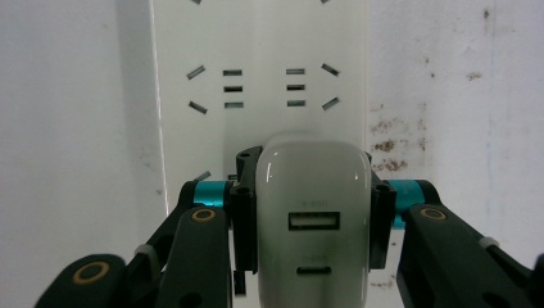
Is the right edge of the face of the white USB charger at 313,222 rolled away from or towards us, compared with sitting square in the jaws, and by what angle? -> Towards us by 1 deg.
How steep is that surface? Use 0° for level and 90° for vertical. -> 5 deg.
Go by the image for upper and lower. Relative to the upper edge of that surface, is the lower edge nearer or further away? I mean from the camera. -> Further away.
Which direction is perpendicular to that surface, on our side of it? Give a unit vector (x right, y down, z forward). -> [-0.01, 0.11, -0.99]
